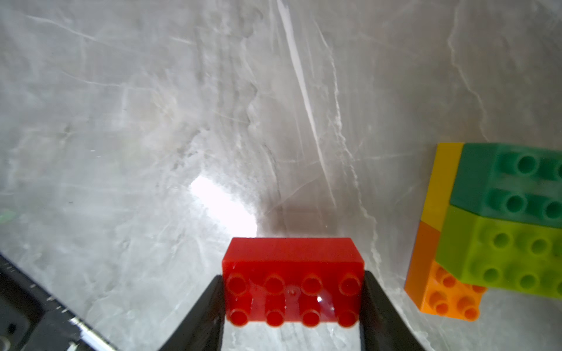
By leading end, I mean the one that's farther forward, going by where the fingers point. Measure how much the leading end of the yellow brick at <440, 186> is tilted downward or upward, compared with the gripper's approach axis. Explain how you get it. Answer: Ends: upper <451, 141>; lower <430, 228>
Axis, lower to upper (right, down, forward): x=0.13, y=-0.98, z=-0.16
Fingers: x=0.00, y=-0.45, z=0.89
Result: 73 degrees upward
